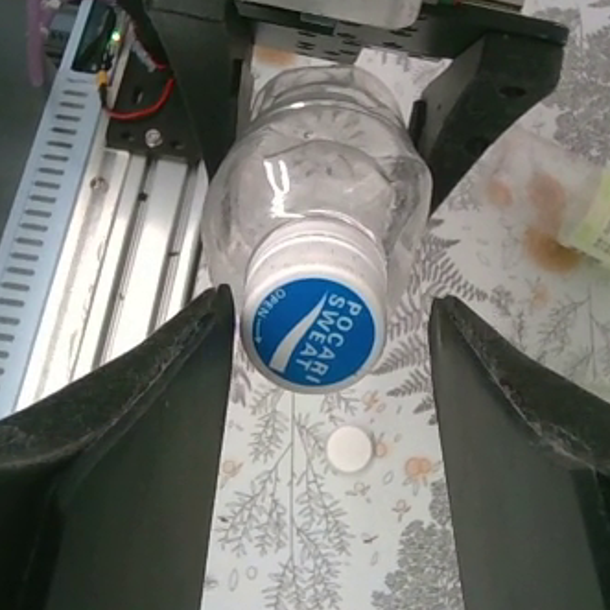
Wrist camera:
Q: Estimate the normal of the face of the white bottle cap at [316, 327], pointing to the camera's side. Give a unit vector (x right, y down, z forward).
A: x=-0.04, y=0.50, z=-0.87
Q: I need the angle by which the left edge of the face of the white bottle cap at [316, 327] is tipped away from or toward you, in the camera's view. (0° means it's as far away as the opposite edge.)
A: away by 2°
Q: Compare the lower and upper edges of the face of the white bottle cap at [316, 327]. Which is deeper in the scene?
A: lower
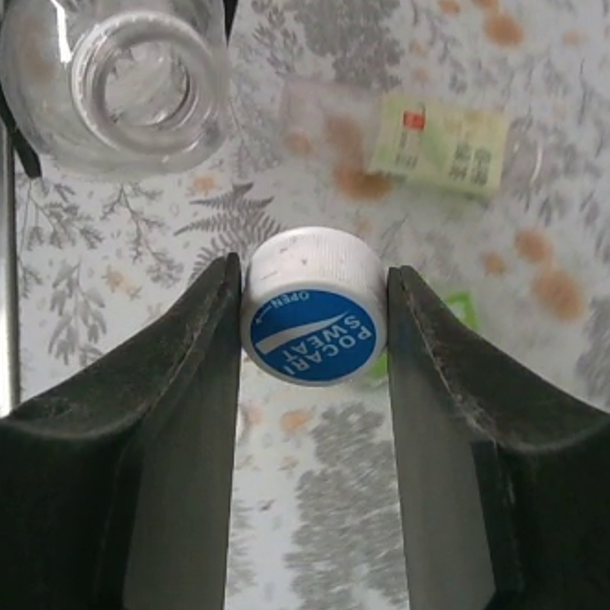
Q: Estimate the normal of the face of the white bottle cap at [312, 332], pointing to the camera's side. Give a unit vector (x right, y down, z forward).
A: x=-0.05, y=0.63, z=-0.77
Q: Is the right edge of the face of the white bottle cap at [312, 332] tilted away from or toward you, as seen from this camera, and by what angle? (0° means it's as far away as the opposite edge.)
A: toward by 3°
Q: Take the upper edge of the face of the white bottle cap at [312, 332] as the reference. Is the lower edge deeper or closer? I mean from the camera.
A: deeper
